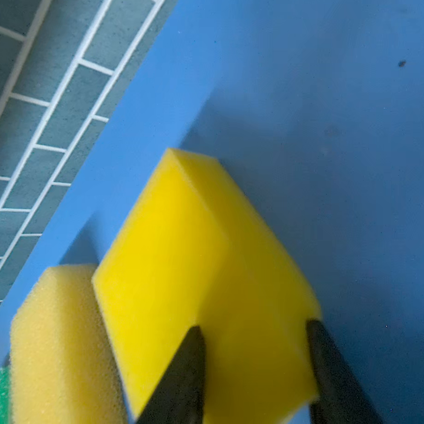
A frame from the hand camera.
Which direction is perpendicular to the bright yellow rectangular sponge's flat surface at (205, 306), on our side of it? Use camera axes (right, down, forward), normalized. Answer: (-0.68, -0.04, -0.74)
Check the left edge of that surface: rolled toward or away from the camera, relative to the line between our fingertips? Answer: away
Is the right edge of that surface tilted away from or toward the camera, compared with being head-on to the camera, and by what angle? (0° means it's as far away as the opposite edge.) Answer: 44 deg toward
